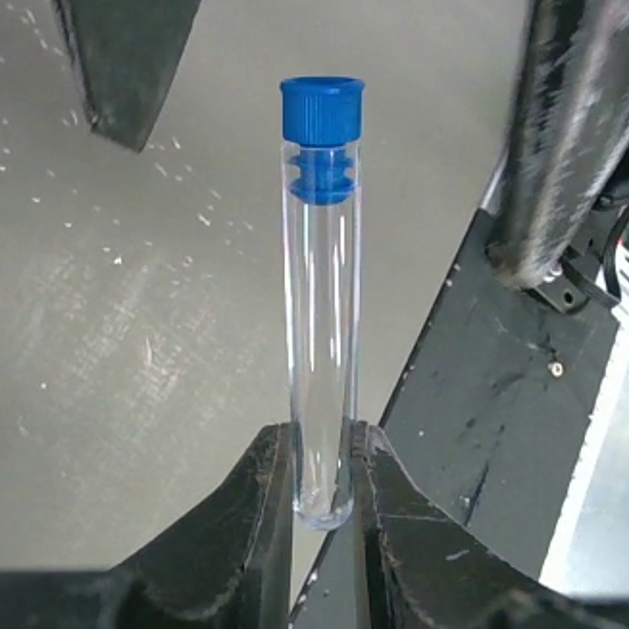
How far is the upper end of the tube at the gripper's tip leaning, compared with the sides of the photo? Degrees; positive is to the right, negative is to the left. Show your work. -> Ends: upper [324, 77]; lower [320, 529]
Result: 1
